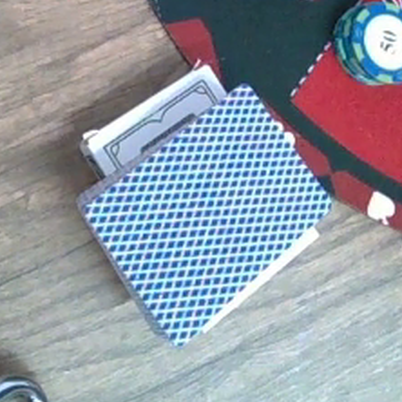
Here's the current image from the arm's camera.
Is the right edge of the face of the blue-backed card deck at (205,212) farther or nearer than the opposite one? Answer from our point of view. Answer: farther
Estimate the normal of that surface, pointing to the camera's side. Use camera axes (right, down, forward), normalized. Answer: [0.32, 0.02, -0.95]
